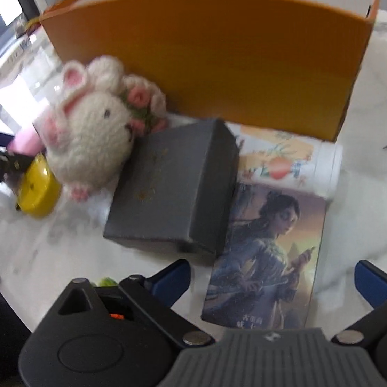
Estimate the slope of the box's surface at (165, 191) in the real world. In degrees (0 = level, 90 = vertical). 16 deg
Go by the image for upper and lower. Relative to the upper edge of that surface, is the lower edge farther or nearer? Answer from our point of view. Nearer
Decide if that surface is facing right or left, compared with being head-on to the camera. Left
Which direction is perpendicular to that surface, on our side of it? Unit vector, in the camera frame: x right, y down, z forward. (-0.51, -0.42, -0.75)
